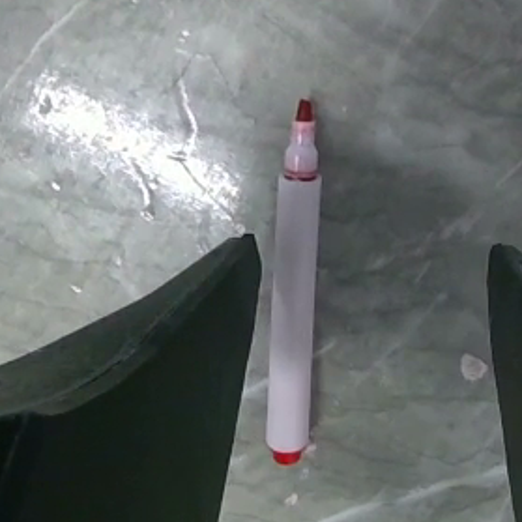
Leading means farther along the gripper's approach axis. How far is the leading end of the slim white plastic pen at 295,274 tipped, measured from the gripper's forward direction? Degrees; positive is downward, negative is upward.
-56
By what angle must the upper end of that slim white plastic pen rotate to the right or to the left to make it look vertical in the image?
turn it 2 degrees to the left
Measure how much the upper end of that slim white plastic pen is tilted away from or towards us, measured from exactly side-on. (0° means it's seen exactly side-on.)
26 degrees towards us
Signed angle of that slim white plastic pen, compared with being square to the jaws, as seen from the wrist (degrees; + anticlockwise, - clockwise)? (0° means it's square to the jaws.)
-5
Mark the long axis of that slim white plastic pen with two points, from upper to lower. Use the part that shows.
302,98 and 287,463
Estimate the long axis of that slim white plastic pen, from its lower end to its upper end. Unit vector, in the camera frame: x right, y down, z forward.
[0.02, -0.92, -0.40]
